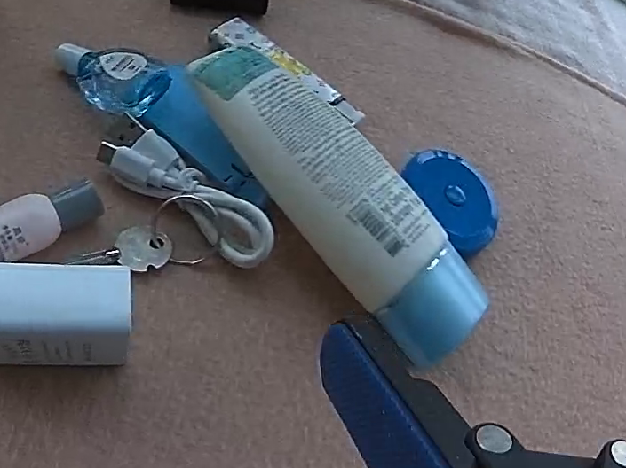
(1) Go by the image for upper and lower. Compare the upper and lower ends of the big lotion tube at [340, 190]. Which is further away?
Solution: Upper.
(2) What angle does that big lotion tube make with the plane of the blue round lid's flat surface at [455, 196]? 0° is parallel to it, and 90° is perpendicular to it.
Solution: 4°.
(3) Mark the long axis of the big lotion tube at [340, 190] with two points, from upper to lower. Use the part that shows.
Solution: [206, 48] and [462, 340]
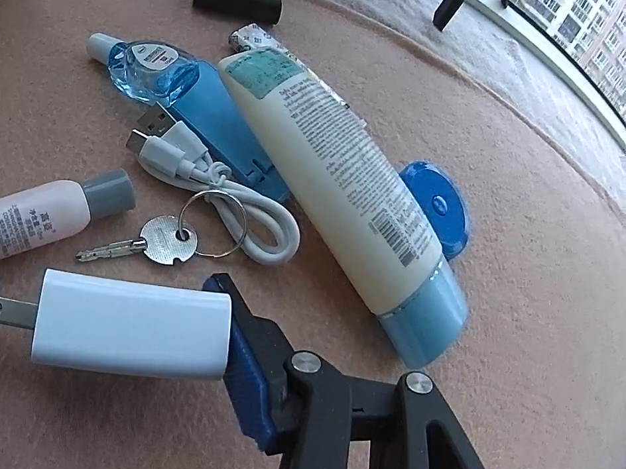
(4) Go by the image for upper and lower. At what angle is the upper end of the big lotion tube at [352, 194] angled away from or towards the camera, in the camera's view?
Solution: 0°.
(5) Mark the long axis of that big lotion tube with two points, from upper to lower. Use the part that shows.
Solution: [236, 47] and [442, 354]
